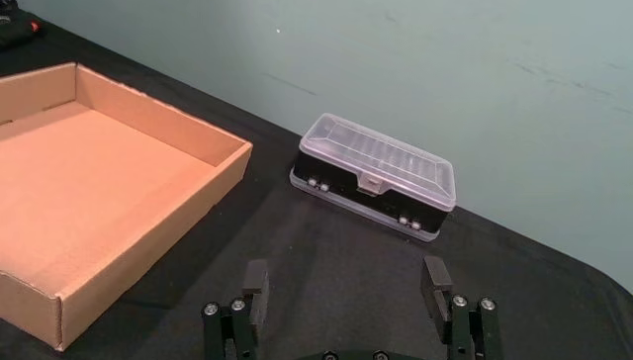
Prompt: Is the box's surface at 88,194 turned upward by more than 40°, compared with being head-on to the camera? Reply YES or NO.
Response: YES

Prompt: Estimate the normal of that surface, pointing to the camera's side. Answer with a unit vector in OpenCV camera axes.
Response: x=0.30, y=-0.79, z=-0.53

